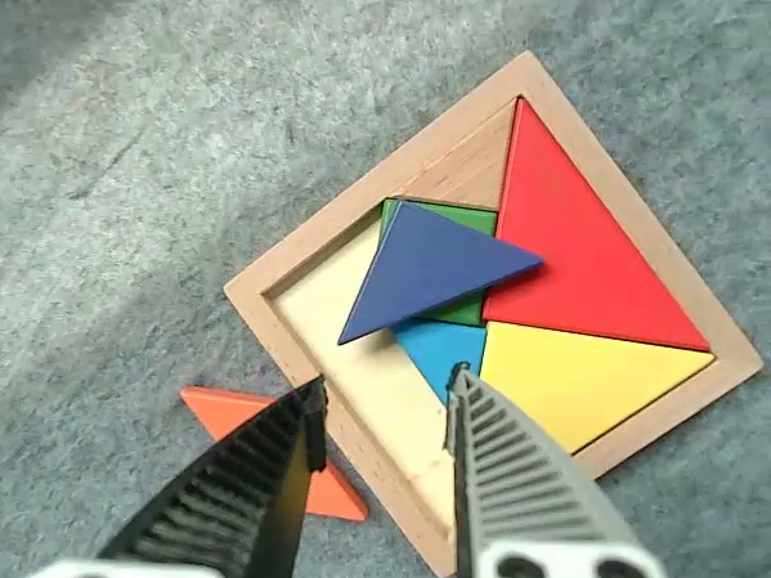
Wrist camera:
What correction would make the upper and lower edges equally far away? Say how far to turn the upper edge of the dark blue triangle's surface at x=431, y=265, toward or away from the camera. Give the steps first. Normal (right, down, forward): x=-0.10, y=-0.11, z=-0.99
Result: Turn it 9° toward the camera.
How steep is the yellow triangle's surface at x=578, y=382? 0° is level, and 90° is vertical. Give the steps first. Normal (right, down, forward): x=-0.05, y=0.05, z=-1.00
Up: x=-0.06, y=0.03, z=-1.00
Result: 1°.
